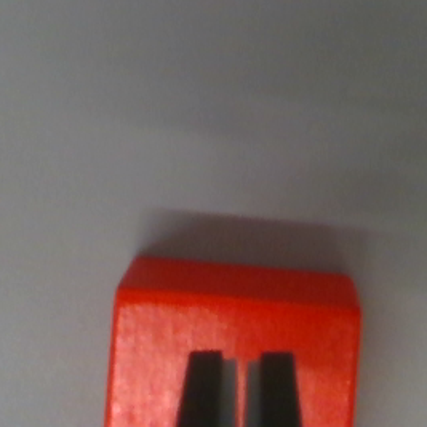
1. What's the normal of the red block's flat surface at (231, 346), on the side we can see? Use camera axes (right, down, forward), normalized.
(-0.09, 0.19, -0.98)
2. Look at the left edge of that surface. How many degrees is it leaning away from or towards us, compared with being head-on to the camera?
away by 4°
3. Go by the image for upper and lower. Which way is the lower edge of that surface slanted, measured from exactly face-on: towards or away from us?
away
